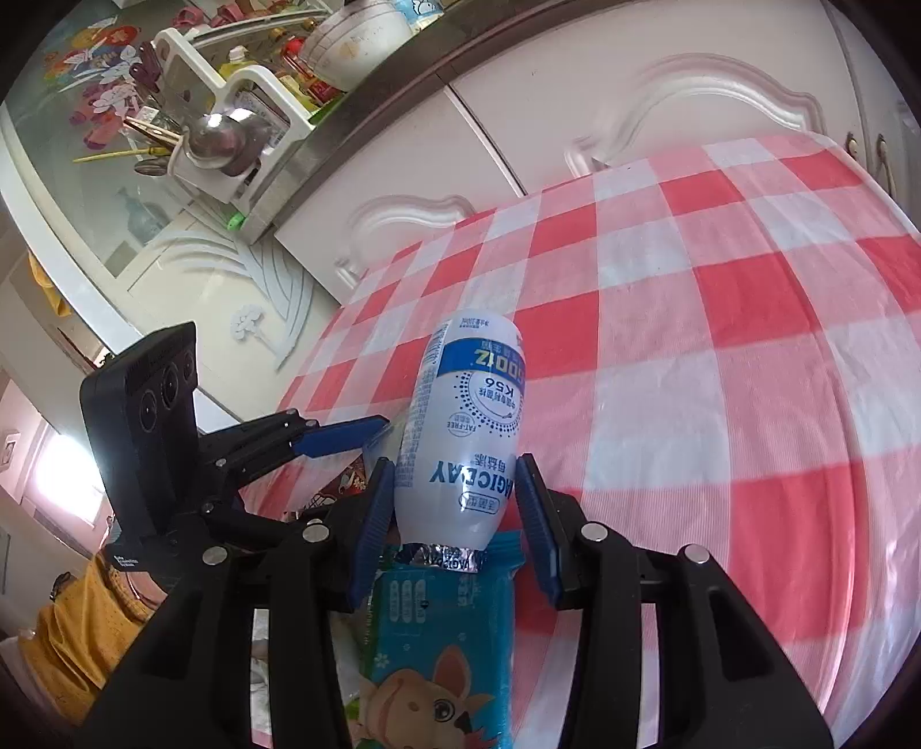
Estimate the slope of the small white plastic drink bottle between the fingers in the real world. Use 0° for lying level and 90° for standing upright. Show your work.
Ends: upper column 486, row 310; lower column 438, row 551
Axis, lower to upper (right, down, forward): x=0.18, y=-0.84, z=0.51
Up: x=-0.57, y=-0.58, z=-0.58
Result: 5 deg
